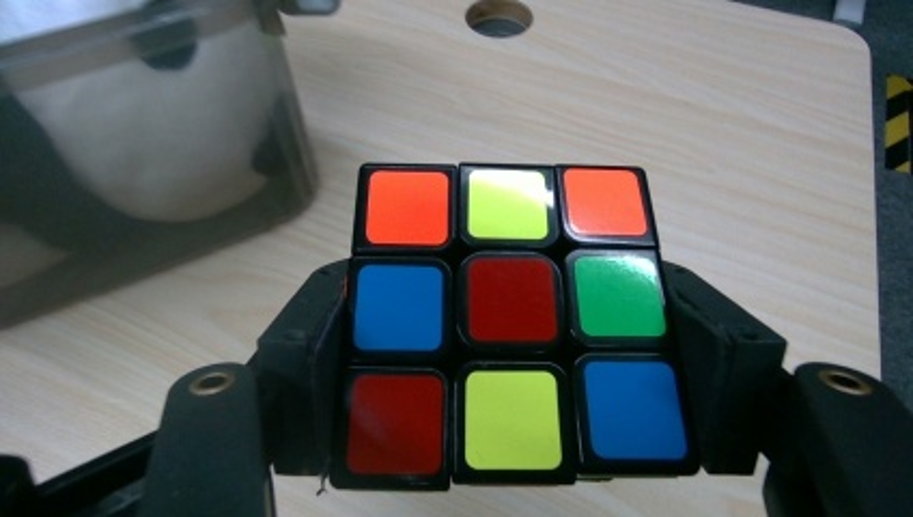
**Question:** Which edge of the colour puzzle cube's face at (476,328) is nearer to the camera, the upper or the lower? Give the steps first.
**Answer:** Normal (right, down, forward): x=0.00, y=-0.39, z=-0.92
Result: the lower edge

